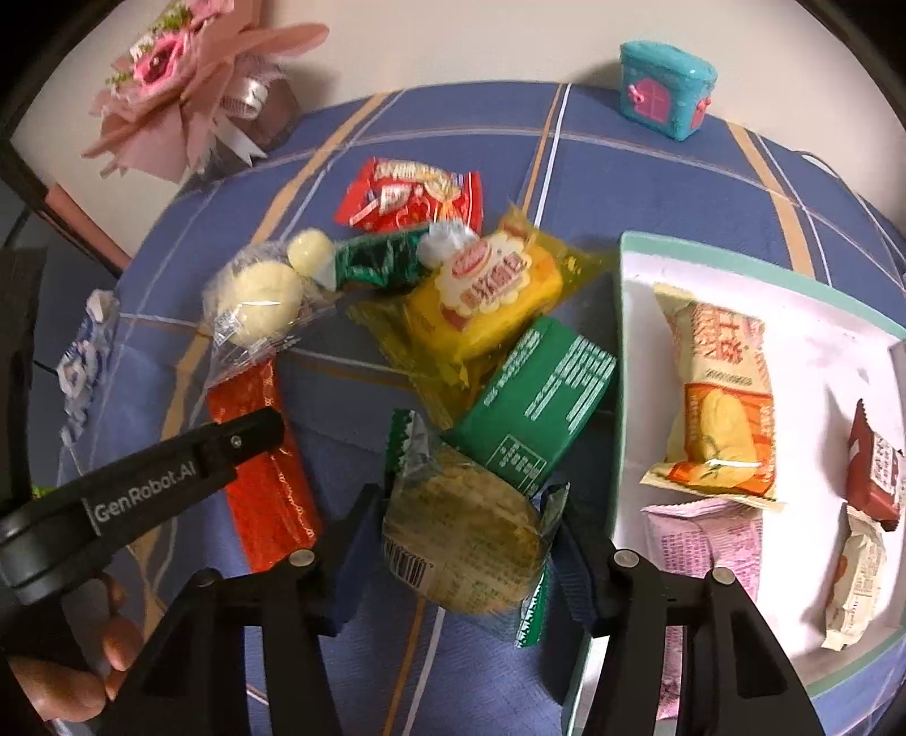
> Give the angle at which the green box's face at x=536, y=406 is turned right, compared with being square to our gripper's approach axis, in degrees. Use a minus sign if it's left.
-15
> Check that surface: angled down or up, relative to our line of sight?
Up
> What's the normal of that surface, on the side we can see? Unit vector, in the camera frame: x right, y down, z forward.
[-0.24, -0.38, -0.89]
